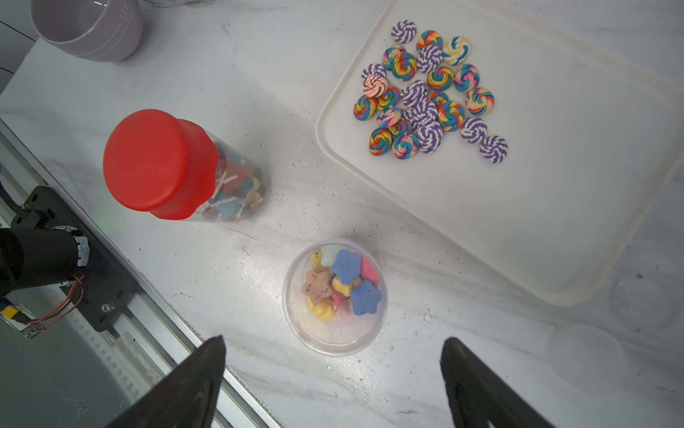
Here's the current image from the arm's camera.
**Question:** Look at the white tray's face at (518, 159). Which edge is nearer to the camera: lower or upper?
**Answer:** lower

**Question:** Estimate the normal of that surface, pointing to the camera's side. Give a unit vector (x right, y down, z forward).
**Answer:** (-0.11, -0.07, -0.99)

